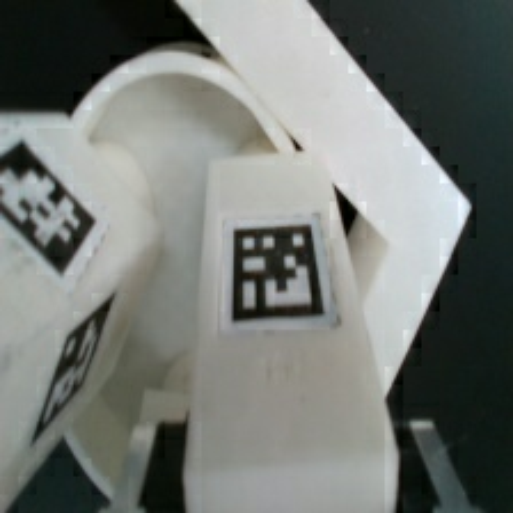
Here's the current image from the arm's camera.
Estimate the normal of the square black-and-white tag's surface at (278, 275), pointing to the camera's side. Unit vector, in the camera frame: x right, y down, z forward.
[-0.04, -0.77, -0.63]
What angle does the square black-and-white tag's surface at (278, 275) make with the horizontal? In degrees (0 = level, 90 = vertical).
73 deg
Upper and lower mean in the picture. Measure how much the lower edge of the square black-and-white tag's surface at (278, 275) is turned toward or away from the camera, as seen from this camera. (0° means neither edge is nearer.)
49 deg toward
